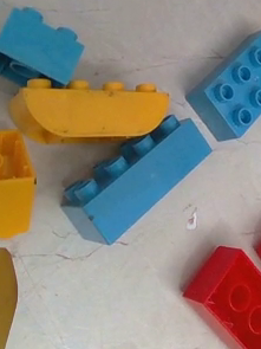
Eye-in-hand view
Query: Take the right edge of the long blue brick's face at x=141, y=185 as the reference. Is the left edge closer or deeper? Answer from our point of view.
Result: Closer
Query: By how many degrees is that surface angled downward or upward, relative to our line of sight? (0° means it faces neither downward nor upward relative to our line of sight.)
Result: 1 degree up
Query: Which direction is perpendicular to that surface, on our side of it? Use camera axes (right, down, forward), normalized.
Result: [0.41, -0.03, -0.91]
